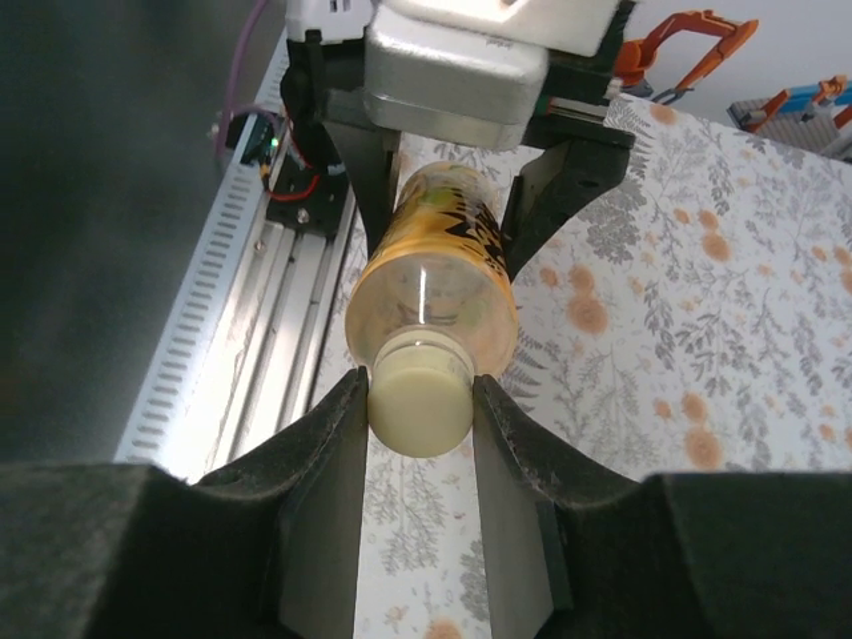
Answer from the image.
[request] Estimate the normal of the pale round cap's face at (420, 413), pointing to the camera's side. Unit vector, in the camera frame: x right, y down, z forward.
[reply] [-0.04, 0.44, -0.90]
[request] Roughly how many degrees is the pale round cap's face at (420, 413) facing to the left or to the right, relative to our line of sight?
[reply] 3 degrees to the left.
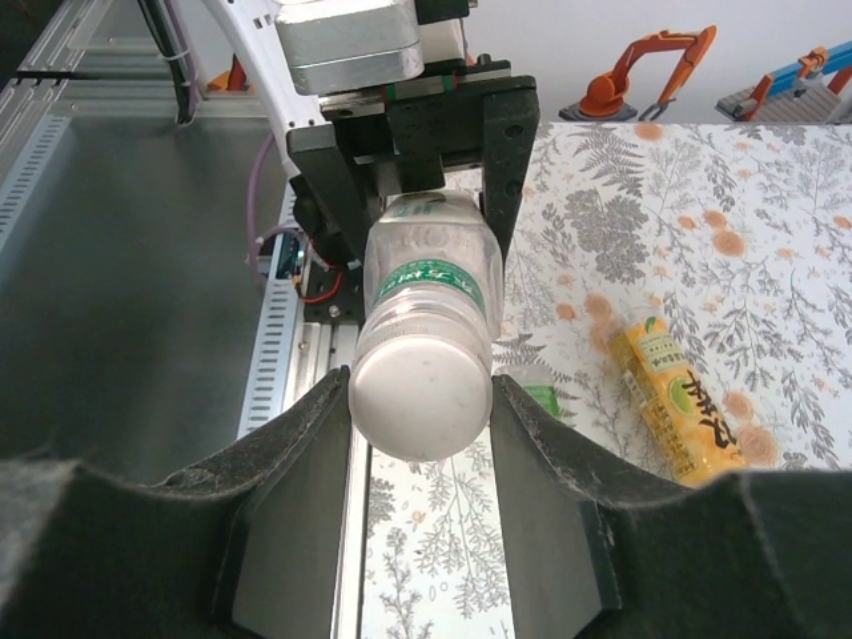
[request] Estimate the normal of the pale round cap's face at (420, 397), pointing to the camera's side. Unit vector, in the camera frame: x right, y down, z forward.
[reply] [0.00, 0.30, -0.95]
